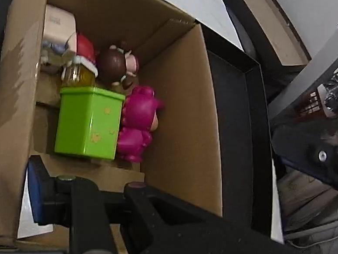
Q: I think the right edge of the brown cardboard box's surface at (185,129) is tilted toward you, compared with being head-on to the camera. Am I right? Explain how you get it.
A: Normal (right, down, forward): (-0.63, -0.23, -0.74)
Result: Yes
